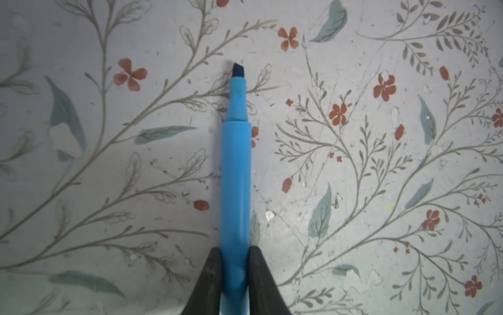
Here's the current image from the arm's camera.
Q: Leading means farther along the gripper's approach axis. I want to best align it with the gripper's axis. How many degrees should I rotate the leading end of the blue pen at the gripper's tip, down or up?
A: Turn it down by 64°.
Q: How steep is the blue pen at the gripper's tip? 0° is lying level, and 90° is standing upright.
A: 4°.
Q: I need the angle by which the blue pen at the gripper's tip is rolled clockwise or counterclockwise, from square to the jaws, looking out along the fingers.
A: Clockwise by 1°.
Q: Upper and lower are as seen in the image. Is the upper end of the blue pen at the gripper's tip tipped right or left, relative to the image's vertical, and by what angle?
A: Right by 1°.
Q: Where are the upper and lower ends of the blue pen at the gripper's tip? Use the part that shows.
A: [237, 63] and [234, 314]
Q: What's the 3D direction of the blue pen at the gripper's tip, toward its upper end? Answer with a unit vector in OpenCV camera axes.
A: x=0.01, y=-1.00, z=-0.02
